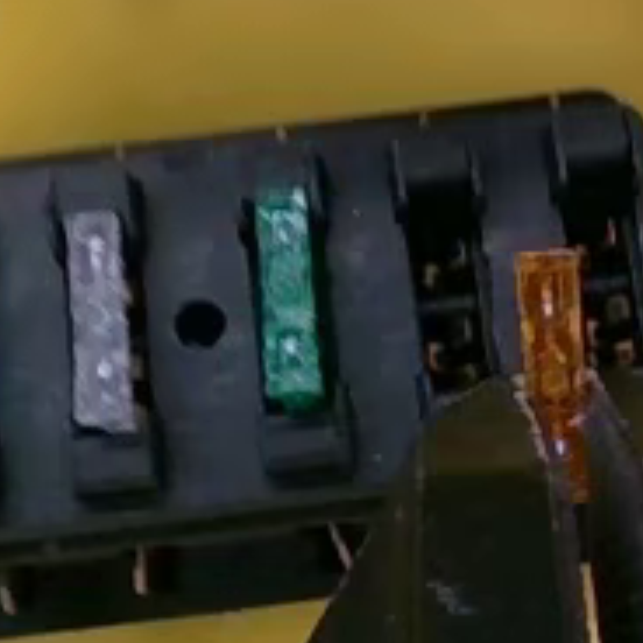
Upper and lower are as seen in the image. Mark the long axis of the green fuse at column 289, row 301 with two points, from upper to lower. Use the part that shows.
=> column 282, row 188 and column 296, row 413
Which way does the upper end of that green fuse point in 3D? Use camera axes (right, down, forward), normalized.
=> x=-0.06, y=-0.97, z=0.23
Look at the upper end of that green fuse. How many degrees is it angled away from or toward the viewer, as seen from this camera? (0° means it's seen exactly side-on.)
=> 15 degrees away
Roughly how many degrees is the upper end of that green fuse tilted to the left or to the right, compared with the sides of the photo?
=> 3 degrees left
